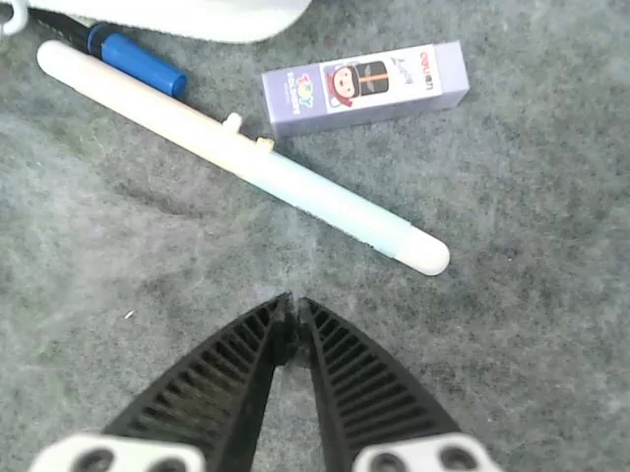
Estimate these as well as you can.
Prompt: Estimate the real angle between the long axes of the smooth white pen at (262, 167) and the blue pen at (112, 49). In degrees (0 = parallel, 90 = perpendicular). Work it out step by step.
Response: Ends: right (447, 264); left (38, 51)
Axis, left to right (right, down, forward): [0.88, 0.47, -0.10]
Other ends: right (185, 86); left (29, 9)
Other axis, left to right: [0.89, 0.46, -0.09]
Result: 1 degree.

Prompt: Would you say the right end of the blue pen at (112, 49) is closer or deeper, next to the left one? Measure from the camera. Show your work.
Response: Ends: right (185, 86); left (29, 9)
Axis, left to right (right, down, forward): [0.89, 0.46, -0.09]
Result: Closer.

